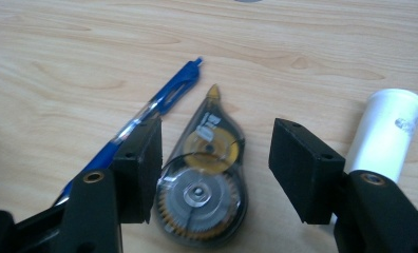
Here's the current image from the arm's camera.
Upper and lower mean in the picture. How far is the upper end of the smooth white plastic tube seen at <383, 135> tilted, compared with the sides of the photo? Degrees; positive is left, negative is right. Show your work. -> Ends: upper <400, 89>; lower <368, 179>
Result: -19
